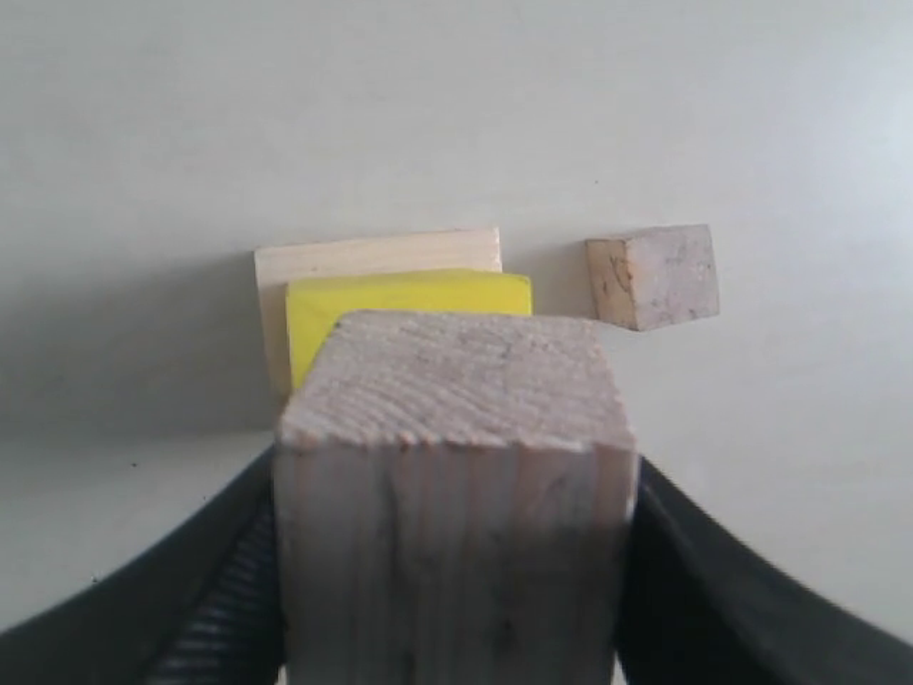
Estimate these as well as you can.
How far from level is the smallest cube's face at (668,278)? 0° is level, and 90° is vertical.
0°
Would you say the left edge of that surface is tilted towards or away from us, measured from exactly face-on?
towards
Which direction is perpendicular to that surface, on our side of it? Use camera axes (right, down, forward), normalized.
x=0.22, y=0.13, z=-0.97
